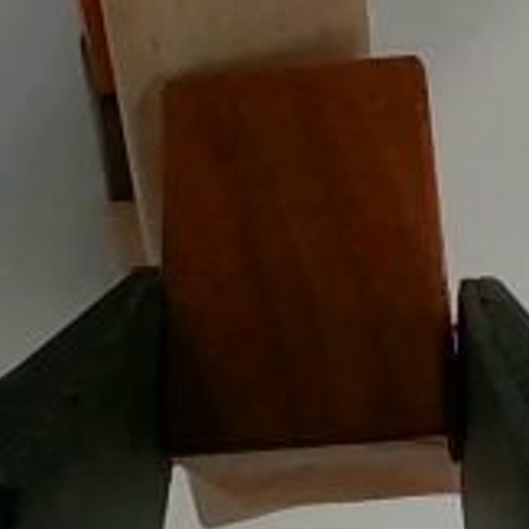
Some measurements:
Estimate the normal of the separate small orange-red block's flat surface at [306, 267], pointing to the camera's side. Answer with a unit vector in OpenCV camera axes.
[-0.12, -0.14, -0.98]
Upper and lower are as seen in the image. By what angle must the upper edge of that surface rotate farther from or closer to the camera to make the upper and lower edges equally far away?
Turn it 8 deg closer to the camera.
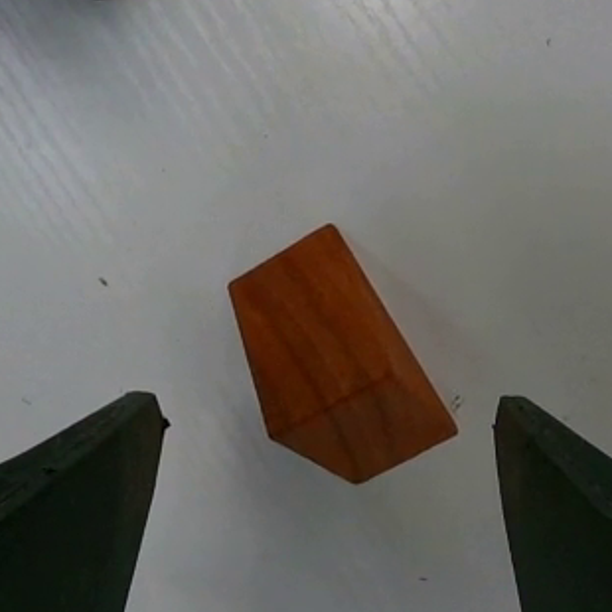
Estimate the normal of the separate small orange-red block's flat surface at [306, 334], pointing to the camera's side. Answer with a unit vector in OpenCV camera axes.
[-0.45, -0.41, -0.80]
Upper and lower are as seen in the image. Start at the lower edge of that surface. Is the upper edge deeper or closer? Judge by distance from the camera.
Deeper.
